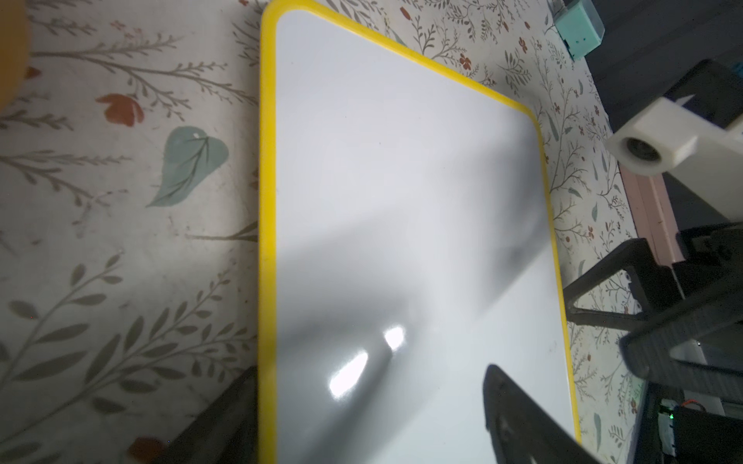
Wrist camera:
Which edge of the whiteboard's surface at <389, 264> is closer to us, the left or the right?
Left
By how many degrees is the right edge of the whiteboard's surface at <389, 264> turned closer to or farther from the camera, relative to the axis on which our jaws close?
Farther by 29 deg
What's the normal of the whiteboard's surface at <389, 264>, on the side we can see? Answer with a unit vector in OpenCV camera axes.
x=0.49, y=-0.11, z=-0.86
